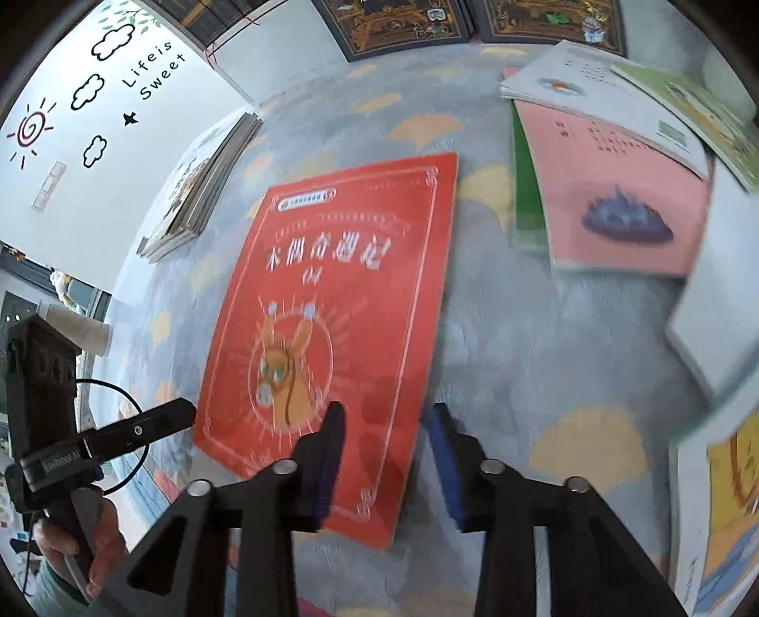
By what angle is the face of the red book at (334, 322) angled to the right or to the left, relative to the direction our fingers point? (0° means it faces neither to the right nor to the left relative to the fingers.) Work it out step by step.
Normal (right, down, forward): x=-0.41, y=-0.34, z=-0.84
Fingers: x=0.01, y=-0.17, z=0.99
Result: 28 degrees to the left.
